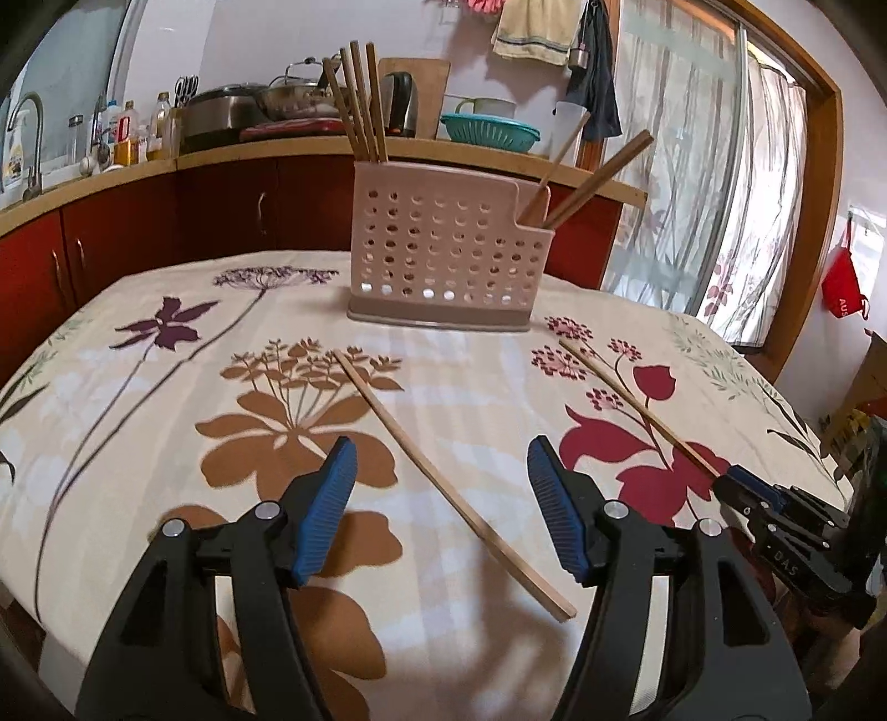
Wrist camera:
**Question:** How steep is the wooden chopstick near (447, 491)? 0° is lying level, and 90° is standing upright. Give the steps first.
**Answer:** Ends: lower (571, 619); upper (334, 349)
Axis, upper to lower (right, down, forward): x=0.59, y=0.50, z=-0.64
Up: x=0.13, y=-0.83, z=-0.55
Result: 1 degree

